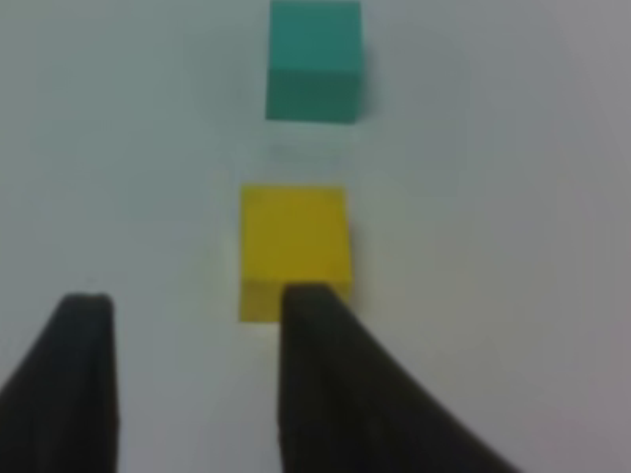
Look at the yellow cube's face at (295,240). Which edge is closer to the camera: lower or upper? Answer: Lower.
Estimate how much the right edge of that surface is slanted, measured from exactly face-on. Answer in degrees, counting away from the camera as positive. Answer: 5
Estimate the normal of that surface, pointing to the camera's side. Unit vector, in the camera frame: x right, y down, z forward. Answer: x=0.10, y=-0.48, z=-0.87
